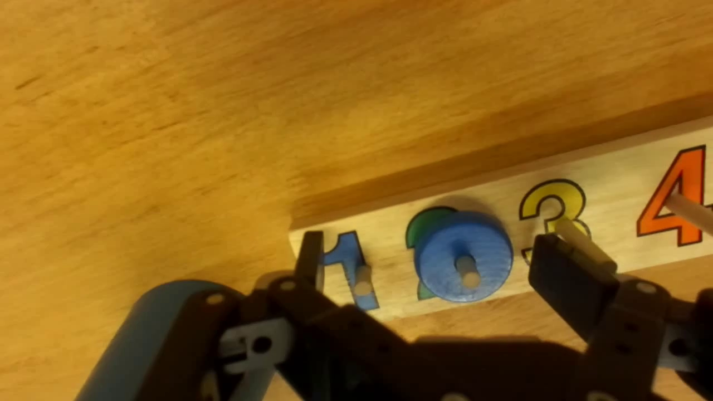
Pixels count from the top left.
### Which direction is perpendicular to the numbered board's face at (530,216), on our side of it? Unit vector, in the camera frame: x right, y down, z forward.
[-0.03, 0.42, -0.91]

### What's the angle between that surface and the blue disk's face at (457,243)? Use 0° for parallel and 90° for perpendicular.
3°

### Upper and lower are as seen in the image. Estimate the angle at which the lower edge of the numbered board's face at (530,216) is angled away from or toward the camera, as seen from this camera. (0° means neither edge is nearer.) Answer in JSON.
{"direction": "away", "degrees": 29}

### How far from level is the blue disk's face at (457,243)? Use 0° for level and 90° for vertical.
1°

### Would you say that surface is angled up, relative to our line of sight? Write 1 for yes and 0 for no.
0

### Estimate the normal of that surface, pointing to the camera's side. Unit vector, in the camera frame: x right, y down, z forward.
[-0.02, 0.37, -0.93]

